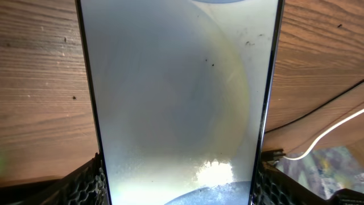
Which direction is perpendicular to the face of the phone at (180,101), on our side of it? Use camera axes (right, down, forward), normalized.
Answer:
[0.02, 0.37, -0.93]
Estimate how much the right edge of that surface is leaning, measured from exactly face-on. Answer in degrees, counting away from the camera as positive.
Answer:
1
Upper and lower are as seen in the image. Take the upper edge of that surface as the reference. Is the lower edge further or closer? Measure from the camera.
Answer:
Further.
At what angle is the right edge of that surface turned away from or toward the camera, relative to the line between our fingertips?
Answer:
1 deg away.
